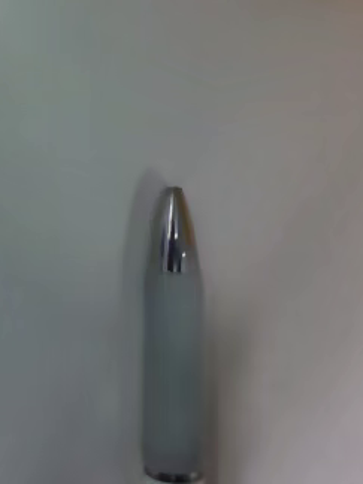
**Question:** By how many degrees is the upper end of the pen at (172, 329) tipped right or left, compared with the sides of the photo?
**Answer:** 0 degrees

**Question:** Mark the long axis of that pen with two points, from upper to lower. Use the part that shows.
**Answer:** (172, 187) and (173, 483)

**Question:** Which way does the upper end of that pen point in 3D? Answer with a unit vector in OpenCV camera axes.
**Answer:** (0.02, -1.00, -0.04)

